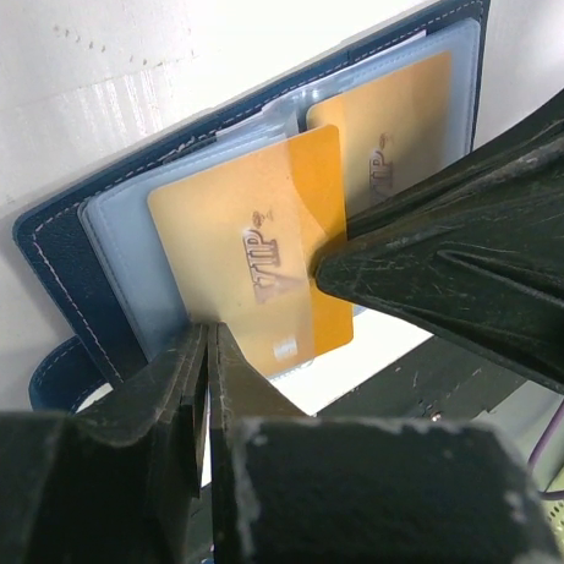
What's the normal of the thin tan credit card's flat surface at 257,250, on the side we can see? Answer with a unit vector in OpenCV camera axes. x=0.49, y=0.51, z=-0.71
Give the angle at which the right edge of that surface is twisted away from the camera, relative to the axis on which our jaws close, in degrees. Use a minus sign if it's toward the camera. 24
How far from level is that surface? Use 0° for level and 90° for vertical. 8 deg.
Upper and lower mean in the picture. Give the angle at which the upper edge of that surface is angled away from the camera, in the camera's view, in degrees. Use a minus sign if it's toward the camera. -31
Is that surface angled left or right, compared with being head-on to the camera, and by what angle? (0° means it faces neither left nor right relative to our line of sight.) 31 deg right.
